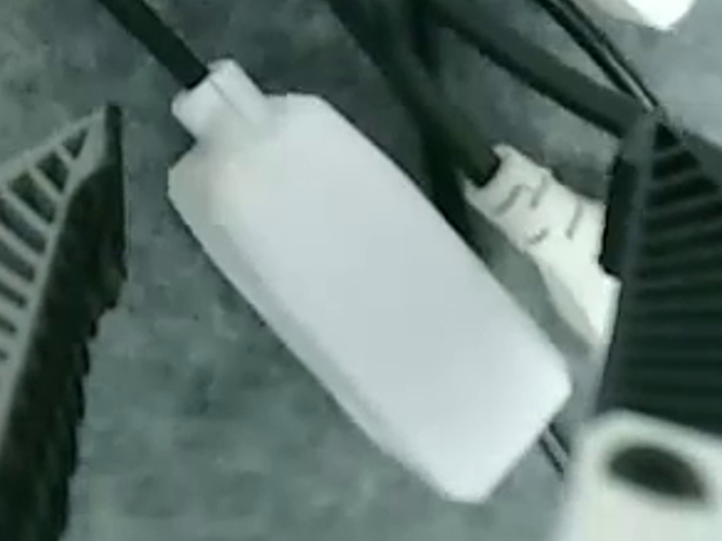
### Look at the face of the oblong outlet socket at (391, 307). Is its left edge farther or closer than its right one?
closer

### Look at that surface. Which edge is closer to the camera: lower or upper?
upper

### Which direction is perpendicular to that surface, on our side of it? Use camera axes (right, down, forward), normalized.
x=0.29, y=0.18, z=-0.94

